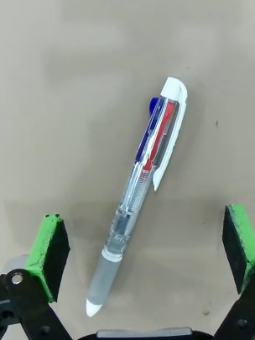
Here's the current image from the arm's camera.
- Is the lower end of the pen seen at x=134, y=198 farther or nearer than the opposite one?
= Farther.
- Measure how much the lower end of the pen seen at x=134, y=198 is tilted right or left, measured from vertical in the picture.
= 22 degrees left.
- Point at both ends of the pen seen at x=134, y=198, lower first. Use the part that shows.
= x=87, y=315 and x=180, y=80
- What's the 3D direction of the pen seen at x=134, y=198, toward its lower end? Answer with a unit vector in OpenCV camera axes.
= (-0.33, 0.87, 0.36)
